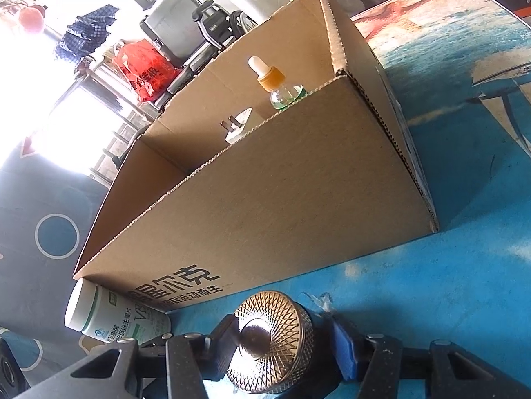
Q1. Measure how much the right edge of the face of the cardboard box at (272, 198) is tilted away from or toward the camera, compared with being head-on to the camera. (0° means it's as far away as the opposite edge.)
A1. toward by 6°

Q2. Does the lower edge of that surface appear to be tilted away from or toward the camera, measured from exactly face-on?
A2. away

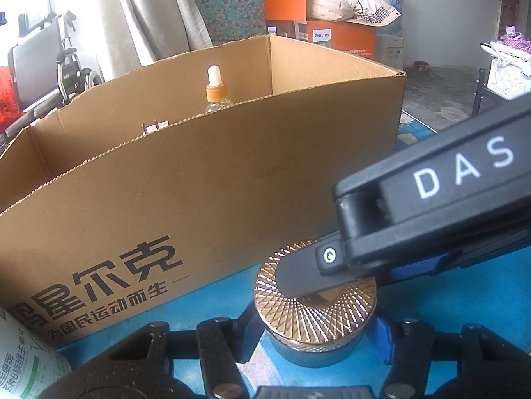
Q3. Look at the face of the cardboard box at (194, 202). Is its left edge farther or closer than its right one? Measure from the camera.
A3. closer

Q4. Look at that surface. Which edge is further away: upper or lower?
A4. lower

